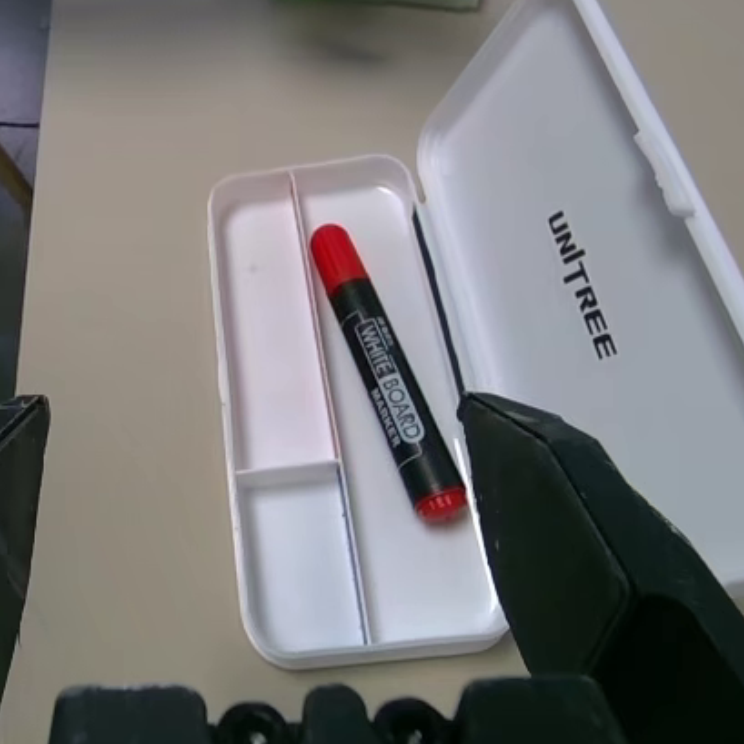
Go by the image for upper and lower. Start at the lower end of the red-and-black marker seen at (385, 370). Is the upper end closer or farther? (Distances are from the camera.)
Farther.
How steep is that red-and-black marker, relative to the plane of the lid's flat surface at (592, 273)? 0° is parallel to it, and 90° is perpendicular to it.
10 degrees.
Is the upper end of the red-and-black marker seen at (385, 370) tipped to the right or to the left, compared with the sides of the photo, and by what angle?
24 degrees to the left.
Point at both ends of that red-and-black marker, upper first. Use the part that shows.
(321, 227) and (450, 518)
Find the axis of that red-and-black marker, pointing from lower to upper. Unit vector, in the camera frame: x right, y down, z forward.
x=-0.35, y=-0.83, z=0.43
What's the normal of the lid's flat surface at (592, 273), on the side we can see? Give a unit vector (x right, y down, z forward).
x=-0.86, y=-0.10, z=-0.50
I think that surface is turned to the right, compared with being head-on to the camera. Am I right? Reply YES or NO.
NO
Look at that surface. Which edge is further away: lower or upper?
The upper edge.
